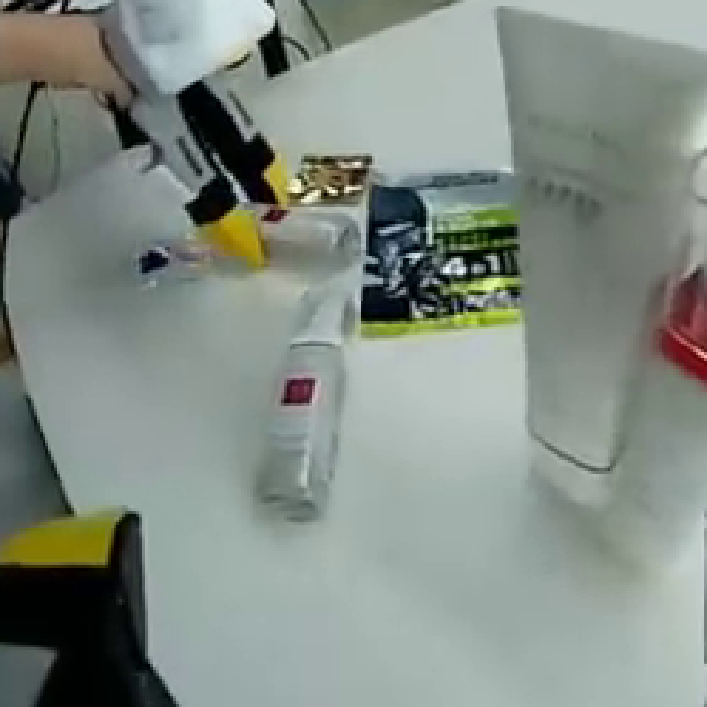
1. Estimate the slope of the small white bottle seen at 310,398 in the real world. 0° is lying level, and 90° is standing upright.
2°.
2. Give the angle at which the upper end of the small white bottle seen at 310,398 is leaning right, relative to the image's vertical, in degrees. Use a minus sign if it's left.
11
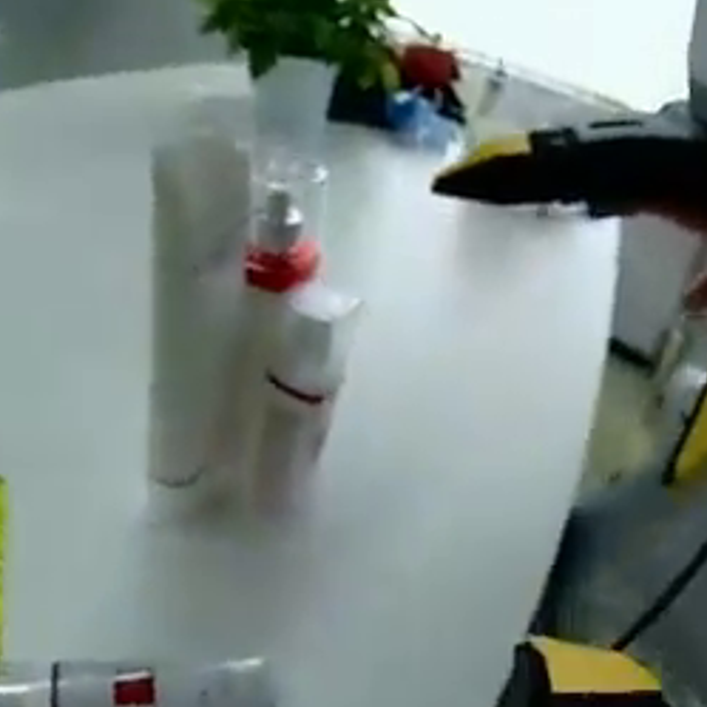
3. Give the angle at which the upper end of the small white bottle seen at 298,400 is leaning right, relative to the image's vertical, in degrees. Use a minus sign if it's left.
14
